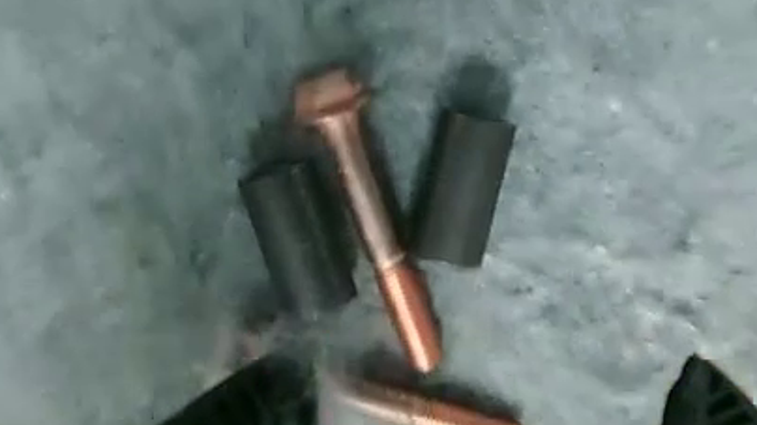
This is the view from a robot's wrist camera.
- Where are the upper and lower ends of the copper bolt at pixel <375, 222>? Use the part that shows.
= <319, 75> and <431, 370>
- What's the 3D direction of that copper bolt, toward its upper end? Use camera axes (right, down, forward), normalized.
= x=-0.34, y=-0.91, z=-0.23
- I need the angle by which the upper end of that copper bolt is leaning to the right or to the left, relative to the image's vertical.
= left by 21 deg
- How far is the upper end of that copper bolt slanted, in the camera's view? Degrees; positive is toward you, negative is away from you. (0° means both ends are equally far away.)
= 14
